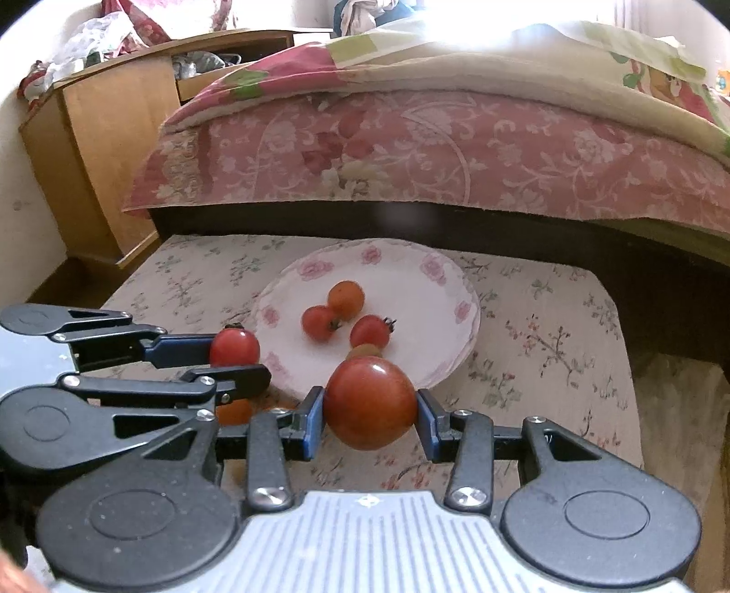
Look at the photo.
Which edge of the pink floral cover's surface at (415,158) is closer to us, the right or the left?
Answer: The right edge.
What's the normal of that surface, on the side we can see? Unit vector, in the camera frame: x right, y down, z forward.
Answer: [-0.34, 0.34, -0.88]
